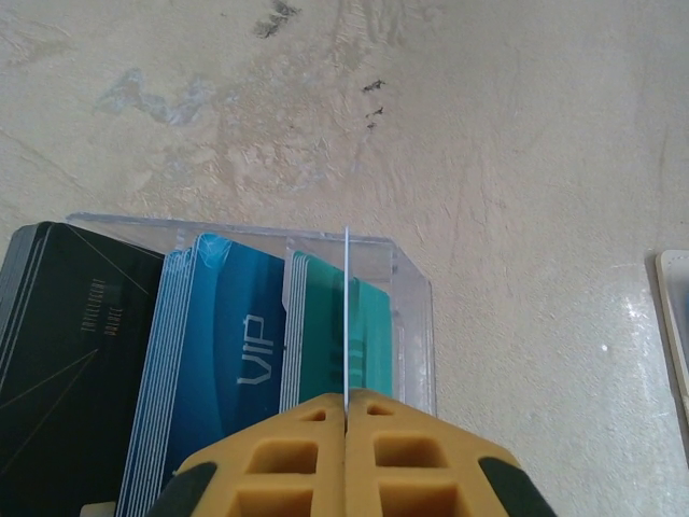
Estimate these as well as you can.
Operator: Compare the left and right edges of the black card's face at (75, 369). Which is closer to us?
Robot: The left edge.
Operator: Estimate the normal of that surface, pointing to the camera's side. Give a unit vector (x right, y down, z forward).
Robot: x=0.75, y=-0.20, z=-0.63
